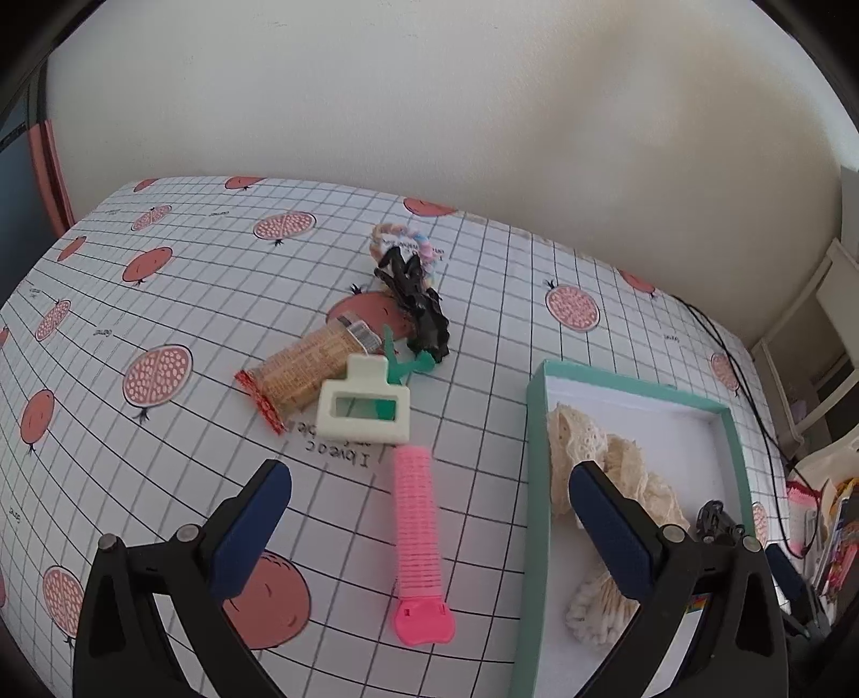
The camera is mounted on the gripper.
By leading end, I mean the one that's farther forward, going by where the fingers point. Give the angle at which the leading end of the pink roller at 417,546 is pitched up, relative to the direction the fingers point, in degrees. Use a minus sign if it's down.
38

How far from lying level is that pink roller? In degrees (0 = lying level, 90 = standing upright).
2 degrees

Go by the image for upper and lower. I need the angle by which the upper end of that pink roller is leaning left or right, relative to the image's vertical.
left by 4 degrees

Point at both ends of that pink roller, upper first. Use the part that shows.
411,445 and 425,645

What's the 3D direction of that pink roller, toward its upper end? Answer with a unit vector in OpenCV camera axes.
(-0.07, -0.77, 0.64)

